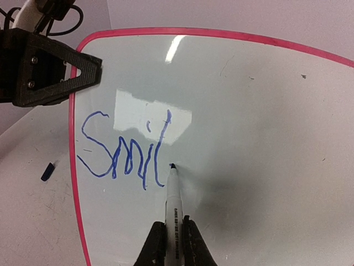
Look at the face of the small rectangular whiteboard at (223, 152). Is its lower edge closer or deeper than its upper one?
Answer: deeper
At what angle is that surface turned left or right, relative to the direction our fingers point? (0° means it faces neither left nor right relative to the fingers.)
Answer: 10 degrees left
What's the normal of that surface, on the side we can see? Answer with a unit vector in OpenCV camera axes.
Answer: (-0.15, 0.14, -0.98)
